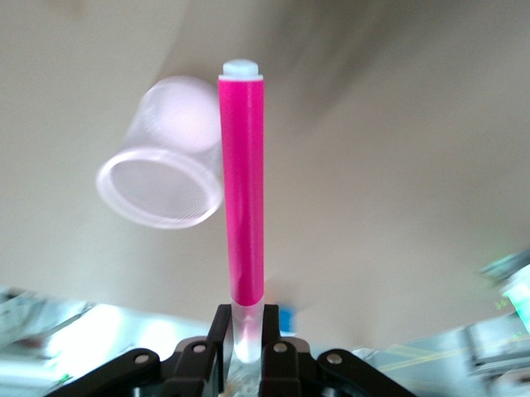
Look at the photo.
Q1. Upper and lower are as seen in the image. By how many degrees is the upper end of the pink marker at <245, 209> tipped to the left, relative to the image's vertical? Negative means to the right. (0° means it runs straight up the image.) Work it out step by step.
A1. Ends: upper <241, 59>; lower <249, 362>
Result: 2

